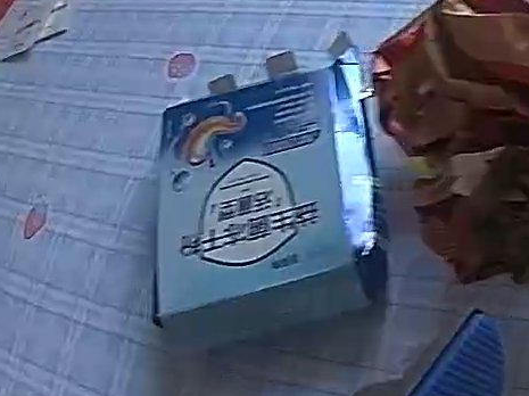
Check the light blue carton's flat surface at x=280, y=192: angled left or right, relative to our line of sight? left
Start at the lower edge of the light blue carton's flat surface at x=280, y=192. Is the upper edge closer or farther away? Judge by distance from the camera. farther away
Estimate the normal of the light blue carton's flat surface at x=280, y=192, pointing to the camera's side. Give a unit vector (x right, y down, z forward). x=-0.34, y=-0.57, z=-0.75
